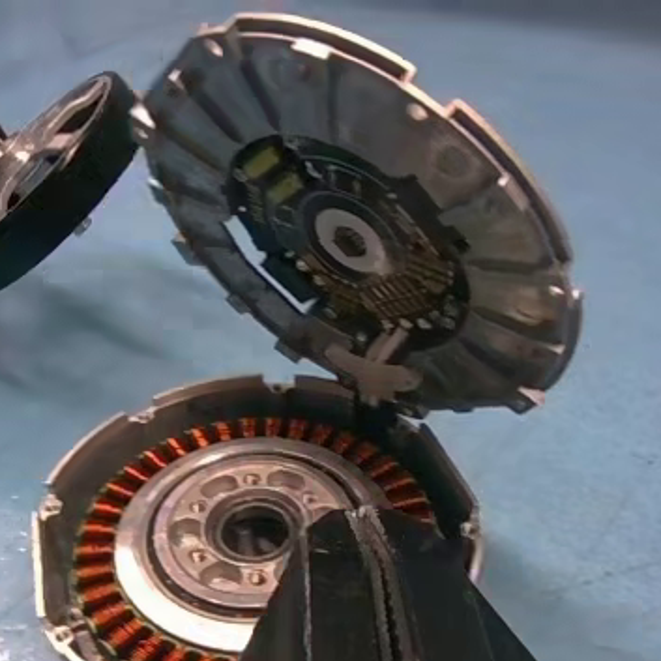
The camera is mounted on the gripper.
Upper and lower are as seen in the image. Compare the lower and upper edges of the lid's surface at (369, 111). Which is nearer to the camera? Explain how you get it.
Normal (right, down, forward): [-0.52, 0.71, -0.48]
Result: upper

